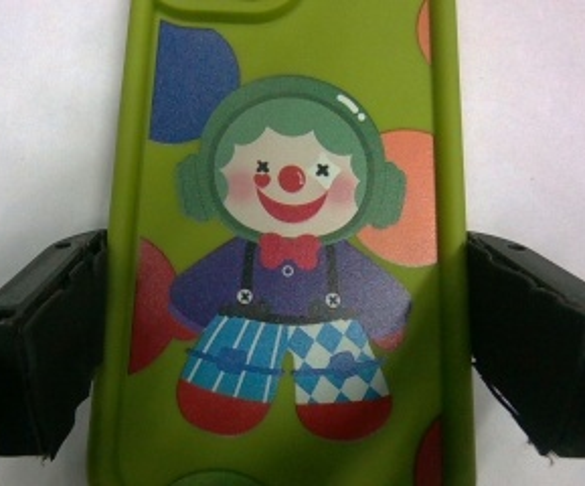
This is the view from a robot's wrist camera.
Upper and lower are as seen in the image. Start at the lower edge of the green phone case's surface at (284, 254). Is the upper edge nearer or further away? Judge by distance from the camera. further away
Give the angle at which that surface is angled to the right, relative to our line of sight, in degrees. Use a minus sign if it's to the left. 6
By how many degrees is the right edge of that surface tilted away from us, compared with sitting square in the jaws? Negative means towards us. 0
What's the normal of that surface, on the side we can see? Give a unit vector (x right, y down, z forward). [0.12, -0.17, -0.98]
